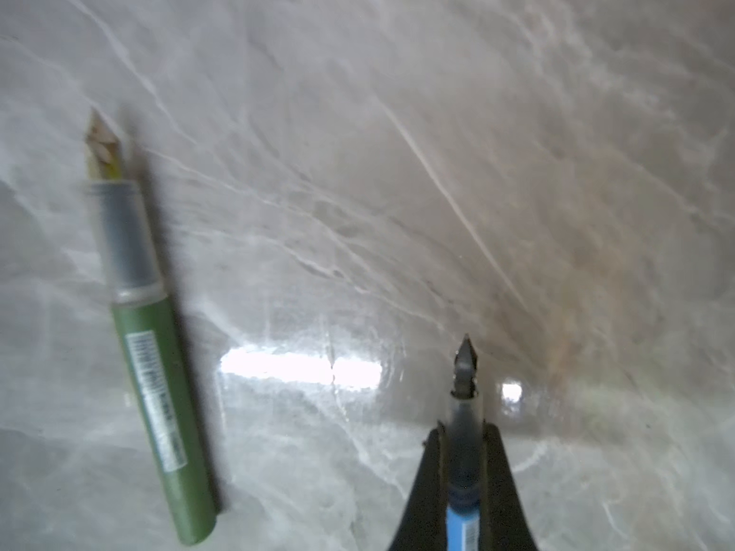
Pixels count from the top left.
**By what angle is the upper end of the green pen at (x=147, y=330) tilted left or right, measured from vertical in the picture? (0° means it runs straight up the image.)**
left by 15°

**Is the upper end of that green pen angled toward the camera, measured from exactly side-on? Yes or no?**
yes

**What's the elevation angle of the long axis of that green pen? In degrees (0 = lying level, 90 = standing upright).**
1°

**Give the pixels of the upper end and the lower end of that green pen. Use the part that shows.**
(x=90, y=110) and (x=201, y=540)

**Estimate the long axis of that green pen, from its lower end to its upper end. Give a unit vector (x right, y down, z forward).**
(-0.09, -0.96, -0.25)

